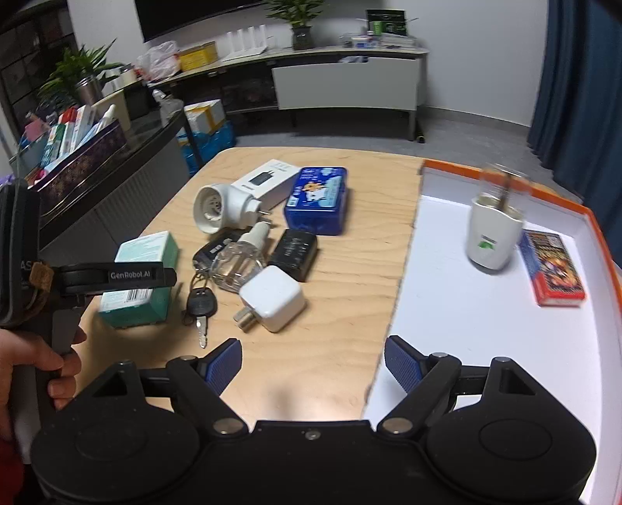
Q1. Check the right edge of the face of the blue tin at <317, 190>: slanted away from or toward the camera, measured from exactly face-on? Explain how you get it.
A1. Normal (right, down, forward): x=-0.12, y=-0.68, z=-0.72
Result: Toward the camera

